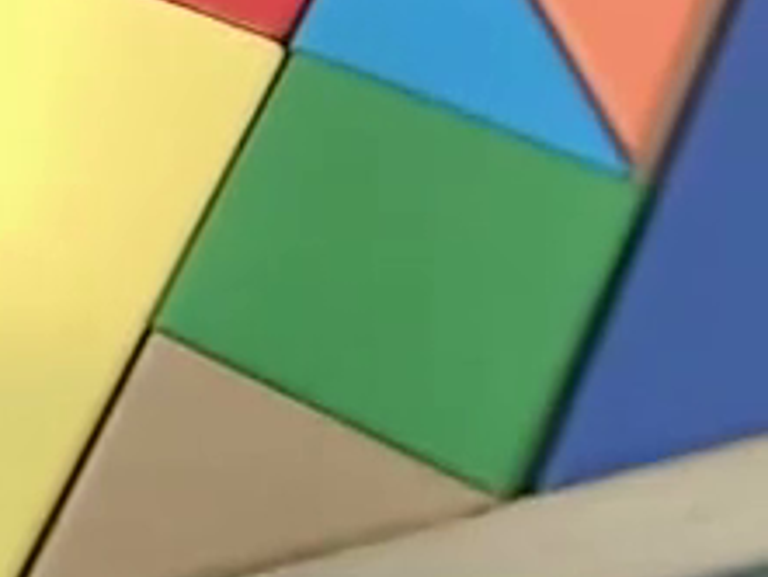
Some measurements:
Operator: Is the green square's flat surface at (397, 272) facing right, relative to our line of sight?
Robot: yes
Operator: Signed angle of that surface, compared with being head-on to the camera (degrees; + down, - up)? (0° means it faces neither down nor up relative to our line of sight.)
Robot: -20
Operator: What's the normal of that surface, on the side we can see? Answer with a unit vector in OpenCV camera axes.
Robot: (0.19, -0.33, -0.92)
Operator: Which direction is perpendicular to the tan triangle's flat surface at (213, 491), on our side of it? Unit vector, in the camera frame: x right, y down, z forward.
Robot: (0.19, -0.31, -0.93)
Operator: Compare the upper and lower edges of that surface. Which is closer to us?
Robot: the lower edge
